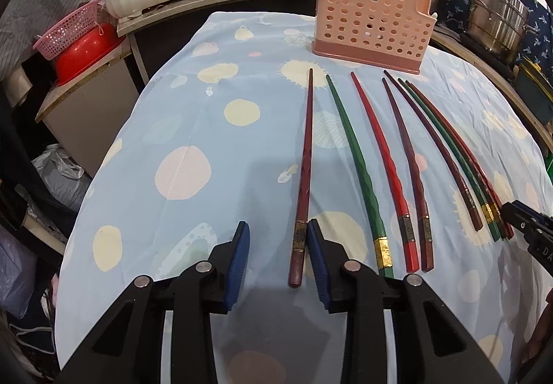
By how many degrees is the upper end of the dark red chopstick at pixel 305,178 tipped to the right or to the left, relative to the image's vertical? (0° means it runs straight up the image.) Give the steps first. Ends: upper 311,68; lower 293,288
Result: to the right by 5 degrees
